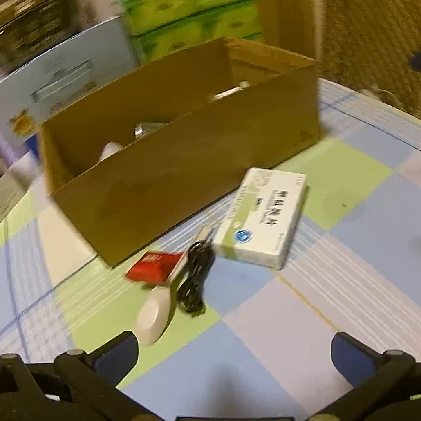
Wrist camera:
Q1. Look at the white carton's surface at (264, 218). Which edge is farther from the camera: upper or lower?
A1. the upper edge

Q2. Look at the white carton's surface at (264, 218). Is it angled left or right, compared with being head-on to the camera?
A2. left

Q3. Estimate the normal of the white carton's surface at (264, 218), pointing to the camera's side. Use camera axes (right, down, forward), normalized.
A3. (-0.25, -0.66, -0.71)

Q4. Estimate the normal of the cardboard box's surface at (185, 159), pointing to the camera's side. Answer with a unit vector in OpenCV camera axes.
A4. (0.51, 0.56, -0.65)

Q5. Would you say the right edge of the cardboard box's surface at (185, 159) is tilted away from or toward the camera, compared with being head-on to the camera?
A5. away from the camera

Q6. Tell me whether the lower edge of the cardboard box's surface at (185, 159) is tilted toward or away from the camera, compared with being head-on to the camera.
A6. away from the camera

